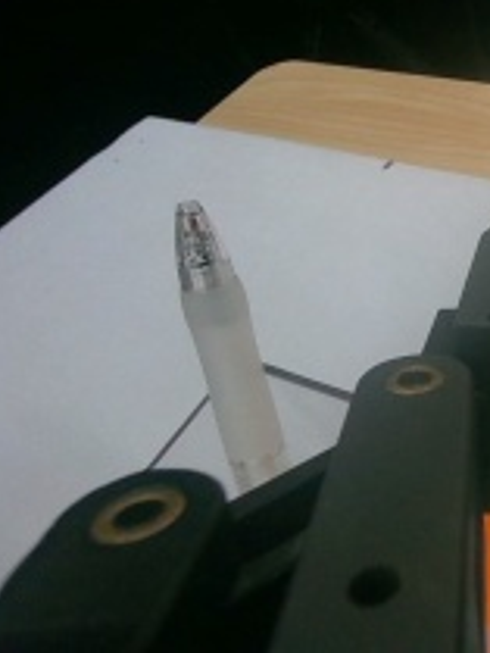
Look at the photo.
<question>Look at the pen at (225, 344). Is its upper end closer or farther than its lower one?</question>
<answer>Closer.</answer>
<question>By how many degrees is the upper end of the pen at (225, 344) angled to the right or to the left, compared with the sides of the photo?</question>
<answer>16 degrees to the left.</answer>
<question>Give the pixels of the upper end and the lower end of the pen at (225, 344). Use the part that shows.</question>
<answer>(186, 202) and (264, 483)</answer>
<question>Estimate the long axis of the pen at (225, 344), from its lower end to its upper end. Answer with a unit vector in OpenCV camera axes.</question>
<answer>x=-0.23, y=-0.92, z=-0.32</answer>
